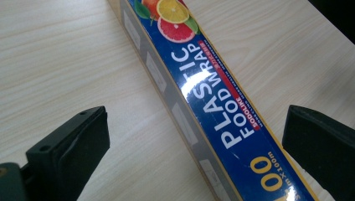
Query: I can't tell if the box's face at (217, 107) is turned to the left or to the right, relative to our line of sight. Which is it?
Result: to the right
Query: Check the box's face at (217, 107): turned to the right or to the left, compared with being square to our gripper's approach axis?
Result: to the right
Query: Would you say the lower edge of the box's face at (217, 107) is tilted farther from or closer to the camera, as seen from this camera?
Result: closer to the camera
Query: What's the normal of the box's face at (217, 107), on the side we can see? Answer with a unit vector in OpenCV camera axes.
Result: x=0.16, y=-0.34, z=-0.93
